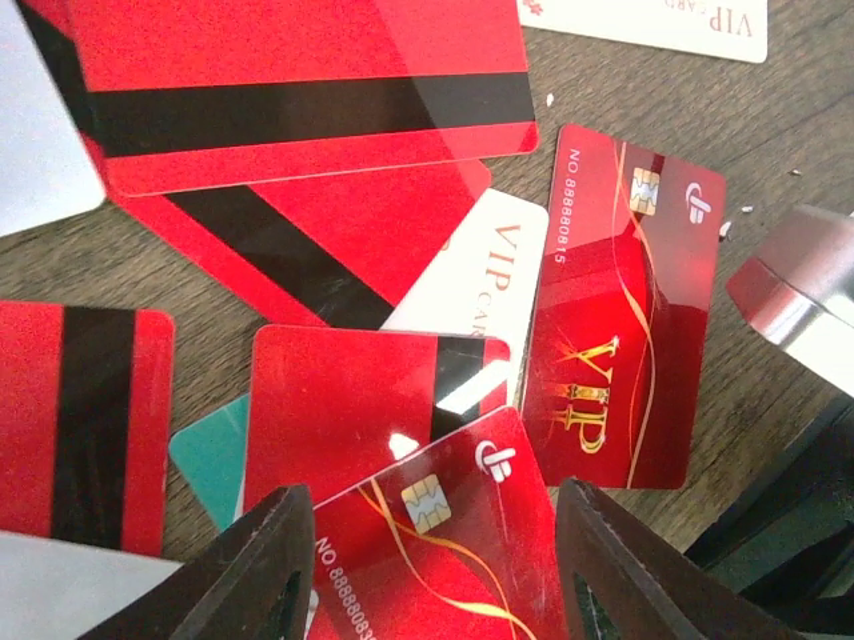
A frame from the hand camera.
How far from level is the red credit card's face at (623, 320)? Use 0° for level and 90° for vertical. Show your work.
Normal (right, down, forward): [0.35, 0.03, -0.93]
Up: [0.36, 0.04, -0.93]
Result: 0 deg.
